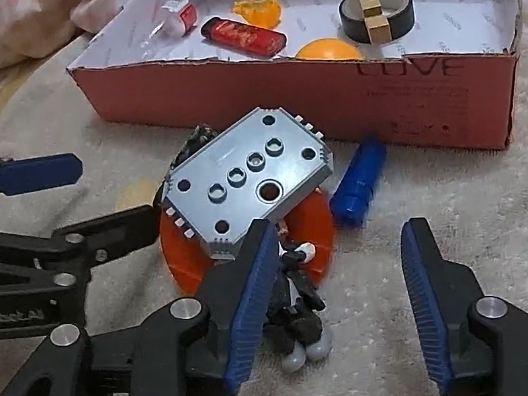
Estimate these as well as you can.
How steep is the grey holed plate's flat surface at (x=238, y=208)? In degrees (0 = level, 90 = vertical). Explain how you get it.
Normal (right, down, forward): x=-0.10, y=-0.41, z=-0.91
Up: x=-0.36, y=-0.55, z=-0.76
Result: 19 degrees.
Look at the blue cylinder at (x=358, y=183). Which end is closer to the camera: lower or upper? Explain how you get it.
Ends: lower (x=338, y=227); upper (x=378, y=140)
Axis, upper to lower (right, down, forward): x=-0.47, y=0.71, z=-0.53
Result: The lower end.
